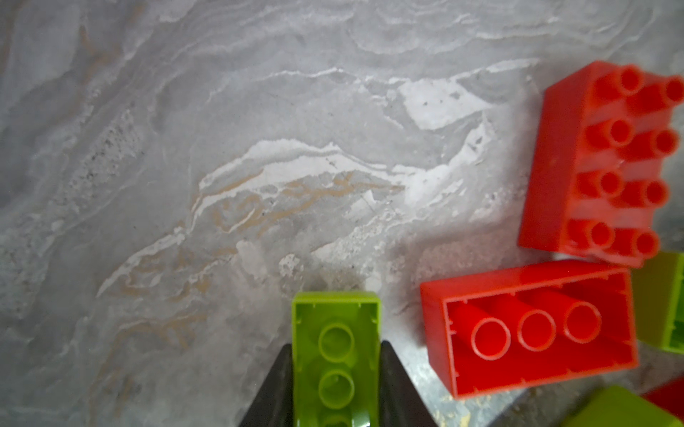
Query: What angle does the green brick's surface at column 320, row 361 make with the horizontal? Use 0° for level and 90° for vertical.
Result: 4°
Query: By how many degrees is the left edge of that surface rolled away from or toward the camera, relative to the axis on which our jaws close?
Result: 1° toward the camera
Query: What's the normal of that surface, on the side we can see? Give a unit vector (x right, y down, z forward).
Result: [0.07, -0.07, -1.00]
